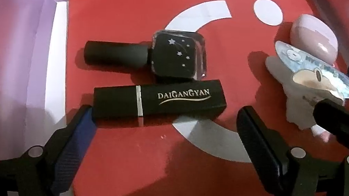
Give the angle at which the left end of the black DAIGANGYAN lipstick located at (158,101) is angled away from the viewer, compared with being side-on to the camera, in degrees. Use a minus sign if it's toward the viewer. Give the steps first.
Ends: left (91,104); right (225,95)
Axis, right to left (right, down, forward): [-0.98, 0.07, -0.19]
Result: -7
